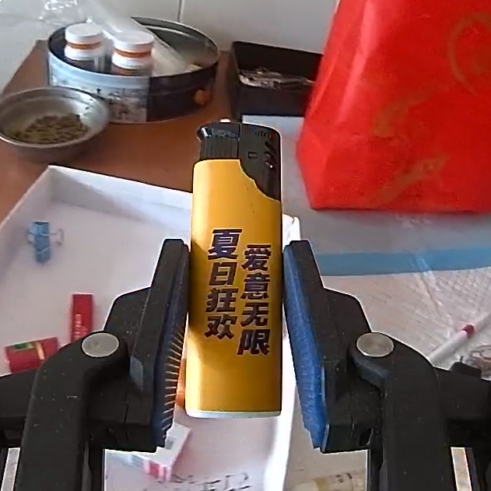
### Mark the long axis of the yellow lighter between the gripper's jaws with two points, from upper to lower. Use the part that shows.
(235, 121) and (236, 417)

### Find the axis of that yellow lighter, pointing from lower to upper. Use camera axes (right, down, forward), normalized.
(-0.01, -0.97, 0.24)

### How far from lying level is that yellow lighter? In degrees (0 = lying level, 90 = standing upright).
32°

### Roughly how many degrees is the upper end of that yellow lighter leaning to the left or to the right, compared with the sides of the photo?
0°

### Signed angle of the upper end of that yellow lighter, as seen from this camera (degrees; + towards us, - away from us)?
-12

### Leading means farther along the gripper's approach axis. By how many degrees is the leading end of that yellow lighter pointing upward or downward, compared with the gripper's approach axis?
up by 48°

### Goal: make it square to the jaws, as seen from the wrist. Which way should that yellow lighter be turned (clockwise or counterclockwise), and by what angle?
0°

